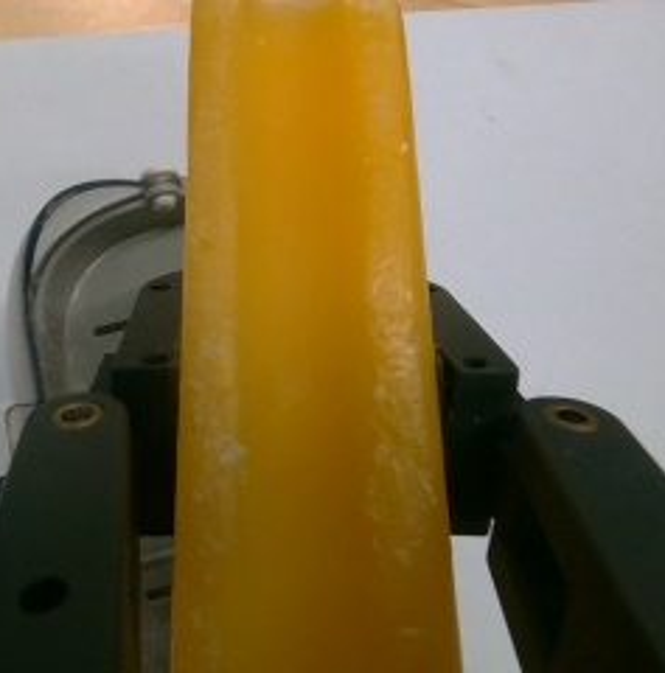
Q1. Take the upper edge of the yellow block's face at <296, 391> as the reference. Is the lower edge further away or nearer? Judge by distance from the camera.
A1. Nearer

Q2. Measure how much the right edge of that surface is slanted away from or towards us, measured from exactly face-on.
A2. Away from us by 2°

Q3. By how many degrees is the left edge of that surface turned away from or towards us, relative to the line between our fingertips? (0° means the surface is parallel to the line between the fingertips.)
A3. Away from us by 2°

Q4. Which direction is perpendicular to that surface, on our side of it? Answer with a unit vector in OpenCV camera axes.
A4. (0.10, -0.26, -0.96)

